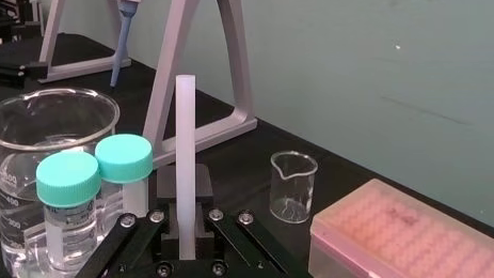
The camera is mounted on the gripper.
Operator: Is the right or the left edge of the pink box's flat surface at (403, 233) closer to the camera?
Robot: Left.
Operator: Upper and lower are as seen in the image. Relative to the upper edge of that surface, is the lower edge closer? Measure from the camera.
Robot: Yes.
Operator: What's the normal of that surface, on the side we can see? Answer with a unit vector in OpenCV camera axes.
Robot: x=0.09, y=-0.85, z=-0.52
